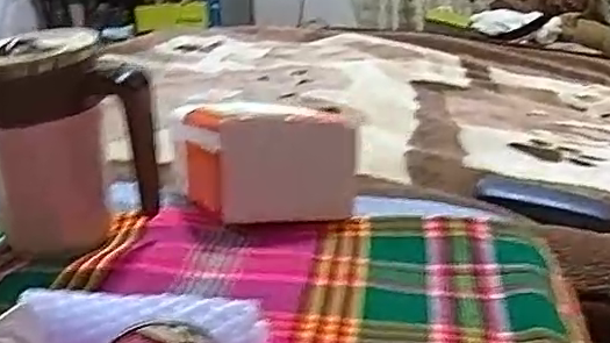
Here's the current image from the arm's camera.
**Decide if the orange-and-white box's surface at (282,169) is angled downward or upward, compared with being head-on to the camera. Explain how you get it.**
Normal (right, down, forward): (0.36, 0.14, -0.92)
Result: downward

